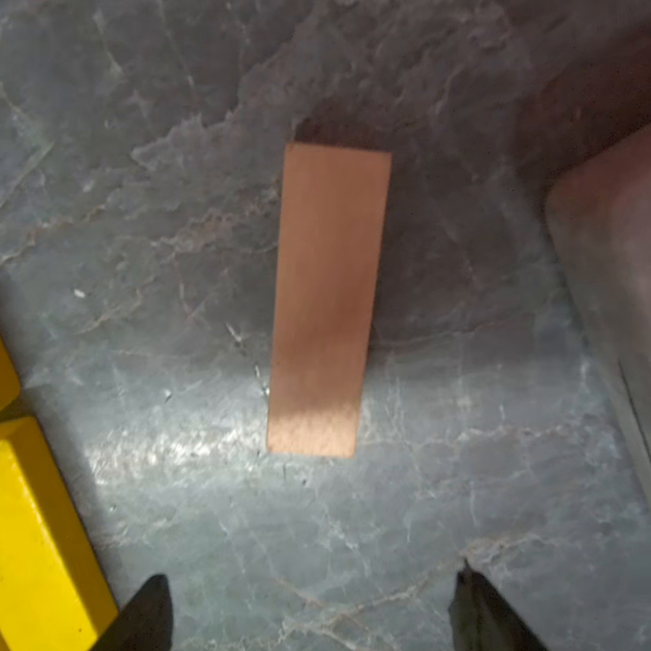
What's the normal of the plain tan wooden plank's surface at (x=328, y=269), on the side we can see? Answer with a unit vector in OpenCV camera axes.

(-0.07, 0.27, -0.96)

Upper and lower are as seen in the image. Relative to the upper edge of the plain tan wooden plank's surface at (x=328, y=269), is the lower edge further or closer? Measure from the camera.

further

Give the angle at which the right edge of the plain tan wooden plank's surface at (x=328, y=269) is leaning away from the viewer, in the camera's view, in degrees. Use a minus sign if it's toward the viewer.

-4

